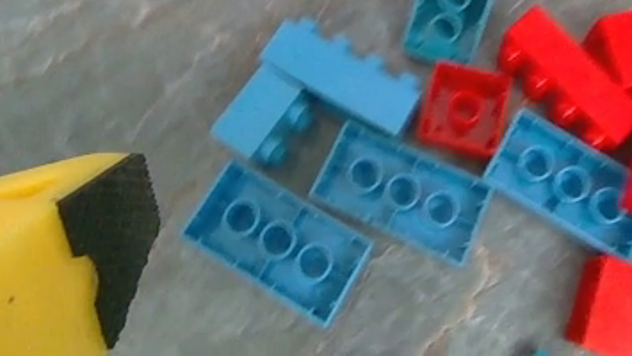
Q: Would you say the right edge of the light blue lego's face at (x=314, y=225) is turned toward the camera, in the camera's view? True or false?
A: True
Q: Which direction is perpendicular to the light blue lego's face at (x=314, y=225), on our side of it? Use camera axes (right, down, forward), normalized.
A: x=-0.20, y=-0.05, z=-0.98
